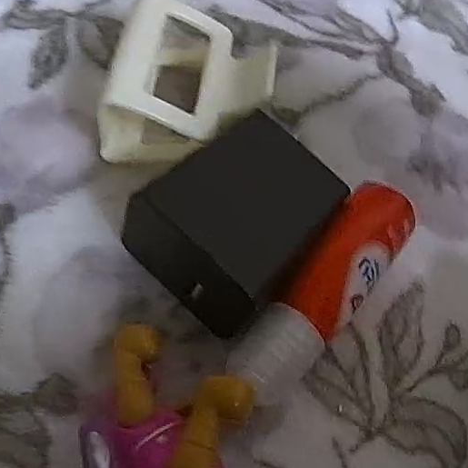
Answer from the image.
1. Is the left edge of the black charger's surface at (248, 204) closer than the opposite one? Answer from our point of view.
Yep.
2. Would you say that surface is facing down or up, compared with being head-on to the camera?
Up.
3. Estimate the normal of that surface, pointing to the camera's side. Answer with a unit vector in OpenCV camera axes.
x=0.32, y=-0.47, z=-0.82
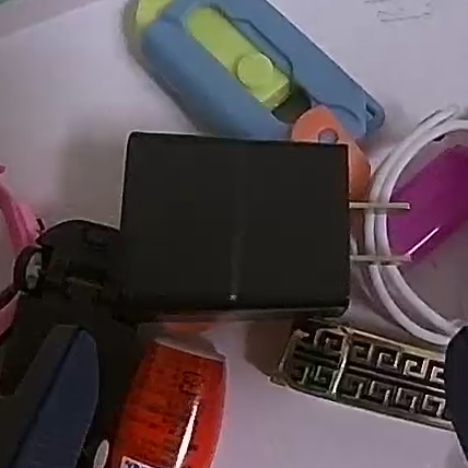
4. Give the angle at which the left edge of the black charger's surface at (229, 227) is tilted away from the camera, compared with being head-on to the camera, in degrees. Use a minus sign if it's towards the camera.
2
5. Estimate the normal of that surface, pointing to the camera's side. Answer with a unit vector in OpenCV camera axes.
x=-0.02, y=-0.18, z=-0.98
